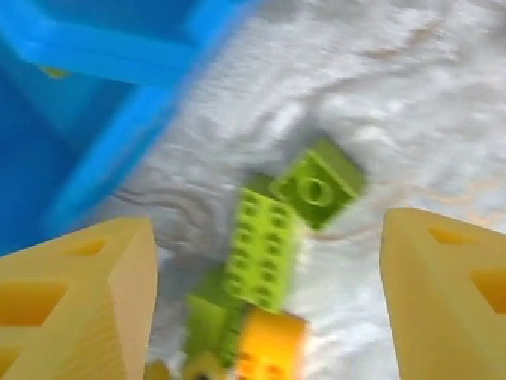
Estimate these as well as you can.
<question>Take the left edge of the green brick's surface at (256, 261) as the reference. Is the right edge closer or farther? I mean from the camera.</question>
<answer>Closer.</answer>
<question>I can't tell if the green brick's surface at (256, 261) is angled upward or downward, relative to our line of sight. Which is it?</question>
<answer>Downward.</answer>
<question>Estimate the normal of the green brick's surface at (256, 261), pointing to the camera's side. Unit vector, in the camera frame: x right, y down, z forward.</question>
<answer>[-0.40, 0.39, -0.83]</answer>
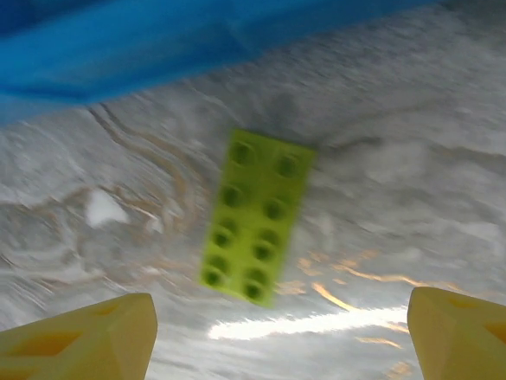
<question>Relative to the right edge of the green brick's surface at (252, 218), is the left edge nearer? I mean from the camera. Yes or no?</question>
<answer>No.</answer>
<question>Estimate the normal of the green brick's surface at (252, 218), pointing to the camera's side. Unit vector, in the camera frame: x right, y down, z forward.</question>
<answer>[-0.25, 0.17, -0.95]</answer>
